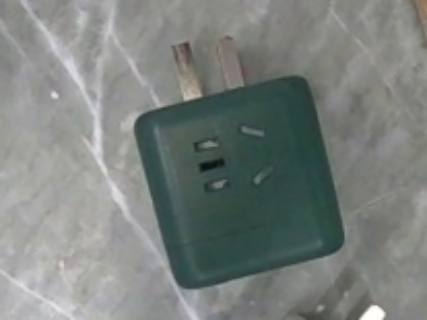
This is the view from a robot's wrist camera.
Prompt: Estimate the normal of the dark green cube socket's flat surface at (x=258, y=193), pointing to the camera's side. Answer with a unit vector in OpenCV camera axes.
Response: [-0.01, -0.04, -1.00]

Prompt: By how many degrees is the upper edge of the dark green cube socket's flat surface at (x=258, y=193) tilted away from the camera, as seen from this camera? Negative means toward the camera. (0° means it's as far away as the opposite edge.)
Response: 0

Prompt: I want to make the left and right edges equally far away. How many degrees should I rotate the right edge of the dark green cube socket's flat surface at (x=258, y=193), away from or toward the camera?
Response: turn it toward the camera by 2 degrees

